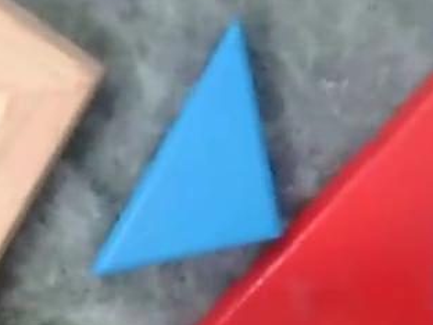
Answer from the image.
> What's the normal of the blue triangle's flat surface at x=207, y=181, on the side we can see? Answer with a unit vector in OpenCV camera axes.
x=-0.03, y=0.20, z=-0.98
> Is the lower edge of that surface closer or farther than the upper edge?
Farther
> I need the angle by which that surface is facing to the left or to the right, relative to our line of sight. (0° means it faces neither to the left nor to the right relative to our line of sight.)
2° to the left
